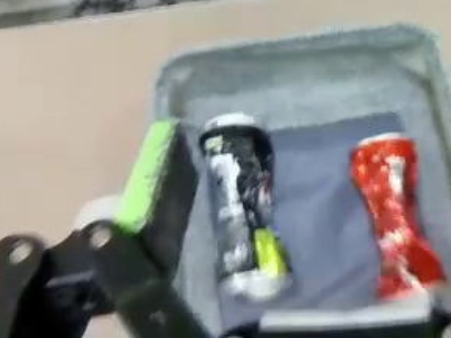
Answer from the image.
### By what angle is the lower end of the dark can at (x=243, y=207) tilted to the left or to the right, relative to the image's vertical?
to the right by 7 degrees

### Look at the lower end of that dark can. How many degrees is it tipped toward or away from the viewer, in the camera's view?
toward the viewer by 22 degrees

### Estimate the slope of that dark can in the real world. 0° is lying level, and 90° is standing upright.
0 degrees

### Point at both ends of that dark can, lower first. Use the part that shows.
(x=255, y=300) and (x=232, y=114)

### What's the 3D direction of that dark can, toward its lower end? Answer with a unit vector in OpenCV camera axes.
[0.08, 0.90, -0.42]

